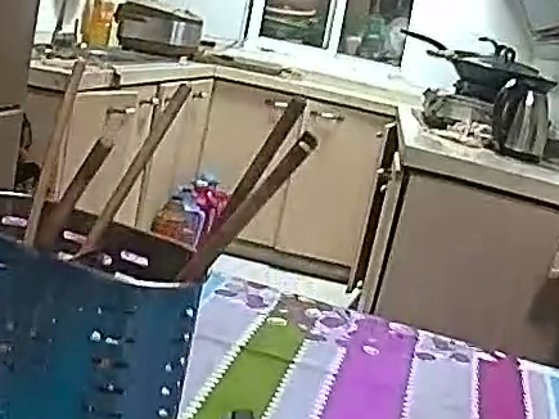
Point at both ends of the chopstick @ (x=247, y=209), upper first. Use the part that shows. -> (x=316, y=137) and (x=178, y=281)
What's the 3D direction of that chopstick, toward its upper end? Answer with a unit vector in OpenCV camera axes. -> x=0.68, y=-0.70, z=-0.23
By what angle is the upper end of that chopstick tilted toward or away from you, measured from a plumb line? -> 3° toward me
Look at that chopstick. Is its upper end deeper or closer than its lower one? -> Closer
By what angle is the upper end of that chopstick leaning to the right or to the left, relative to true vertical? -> 31° to the right
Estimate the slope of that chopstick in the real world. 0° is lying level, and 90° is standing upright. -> 59°
